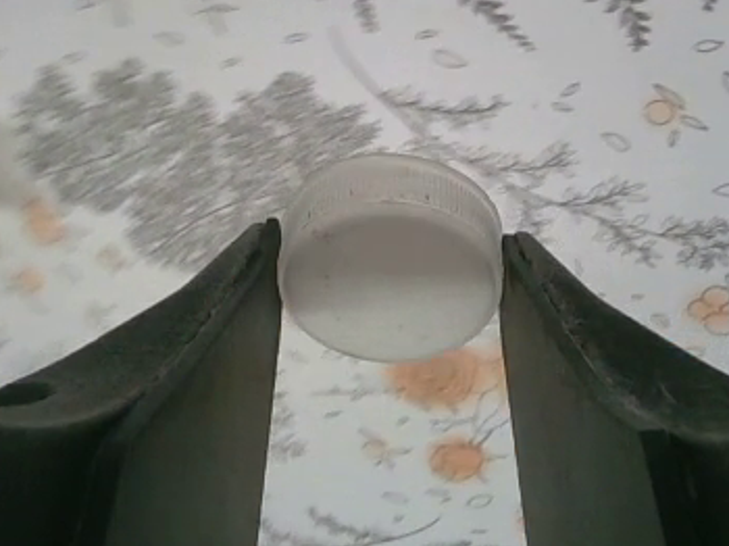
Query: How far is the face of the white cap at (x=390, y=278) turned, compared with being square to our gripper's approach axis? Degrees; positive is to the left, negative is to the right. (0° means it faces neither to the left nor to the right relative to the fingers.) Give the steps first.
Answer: Normal (right, down, forward): [-0.04, 0.66, -0.75]
Fingers: [0.03, -0.86, 0.51]
Result: 0
